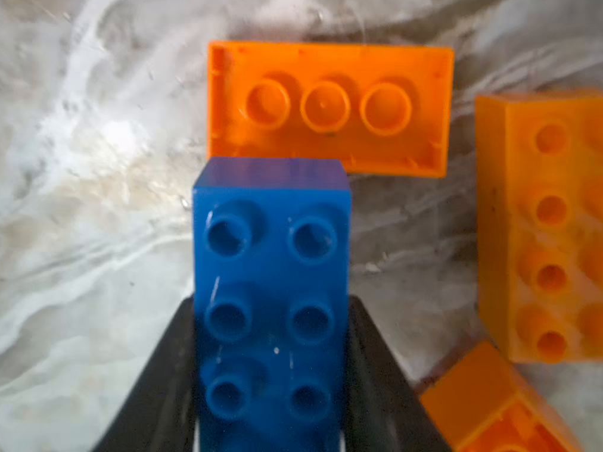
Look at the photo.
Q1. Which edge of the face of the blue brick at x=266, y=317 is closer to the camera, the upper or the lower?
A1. Upper

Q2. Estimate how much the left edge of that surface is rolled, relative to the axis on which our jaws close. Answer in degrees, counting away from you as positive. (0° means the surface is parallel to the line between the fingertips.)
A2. 3

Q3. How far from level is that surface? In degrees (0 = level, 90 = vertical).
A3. 5 degrees

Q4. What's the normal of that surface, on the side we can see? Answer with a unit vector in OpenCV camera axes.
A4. x=0.04, y=0.34, z=-0.94

